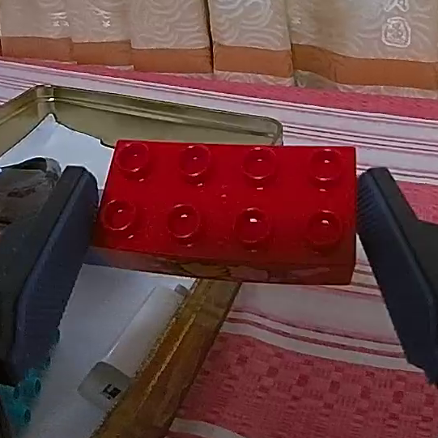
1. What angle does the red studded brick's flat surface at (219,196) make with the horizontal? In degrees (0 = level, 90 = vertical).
35 deg
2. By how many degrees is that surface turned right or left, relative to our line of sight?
5 deg left
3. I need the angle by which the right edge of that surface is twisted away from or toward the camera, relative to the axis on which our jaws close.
4 deg toward the camera
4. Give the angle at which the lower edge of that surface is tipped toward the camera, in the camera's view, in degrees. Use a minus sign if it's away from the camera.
22
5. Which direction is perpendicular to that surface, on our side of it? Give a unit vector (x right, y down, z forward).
[-0.08, -0.34, -0.94]
